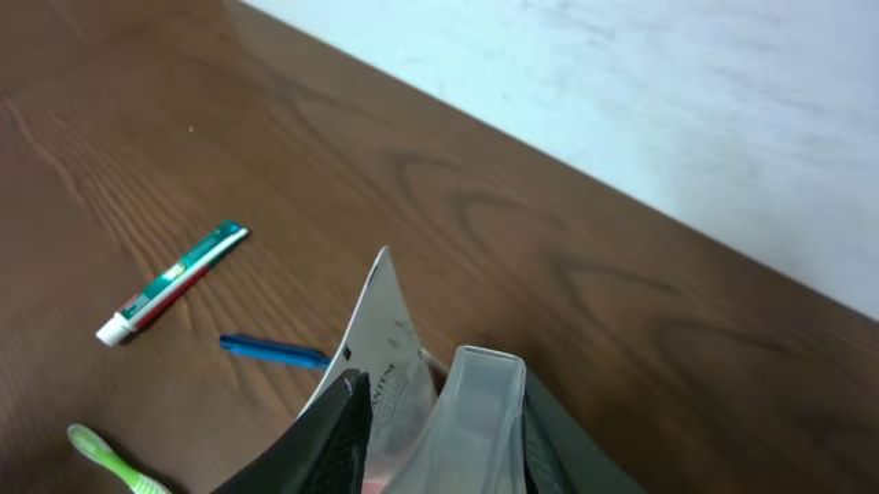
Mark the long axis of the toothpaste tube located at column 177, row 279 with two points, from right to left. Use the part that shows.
column 240, row 223 and column 104, row 342
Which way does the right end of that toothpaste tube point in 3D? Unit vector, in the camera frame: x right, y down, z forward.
x=0.56, y=-0.69, z=0.46
